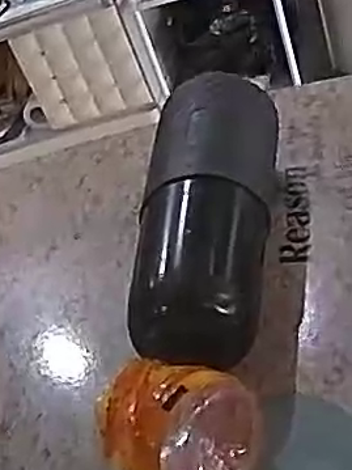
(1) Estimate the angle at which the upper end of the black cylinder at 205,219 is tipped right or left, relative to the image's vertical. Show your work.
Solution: Ends: upper 224,73; lower 192,366
Result: 6° right
